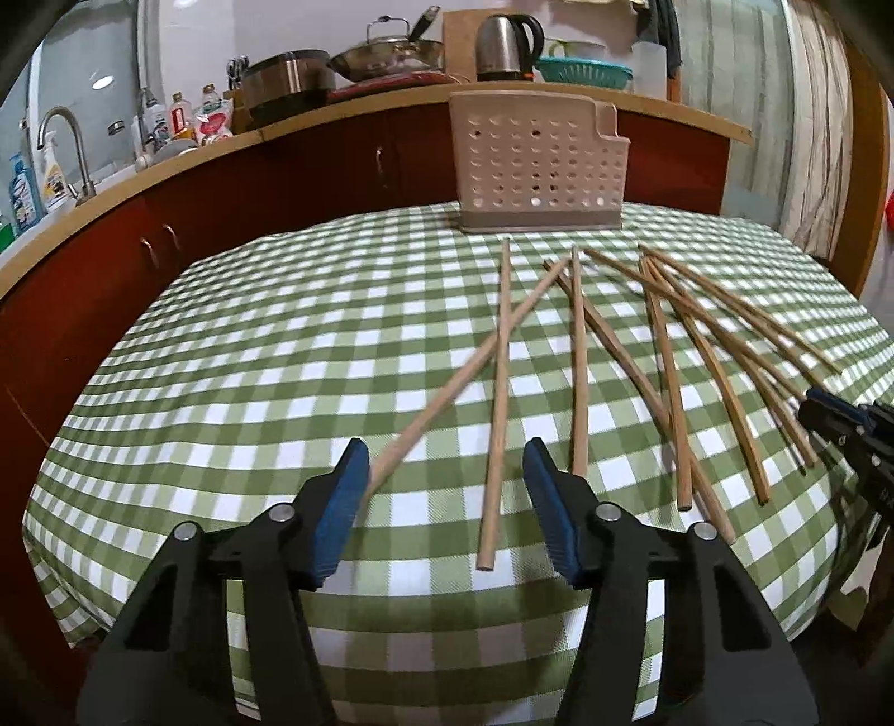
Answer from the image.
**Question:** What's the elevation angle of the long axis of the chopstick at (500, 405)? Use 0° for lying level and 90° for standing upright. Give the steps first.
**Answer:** Ends: upper (506, 239); lower (484, 570)
Axis, lower to upper (right, down, forward): x=0.15, y=-0.68, z=0.72
Up: x=-0.08, y=-0.74, z=-0.66
Result: 1 degree.

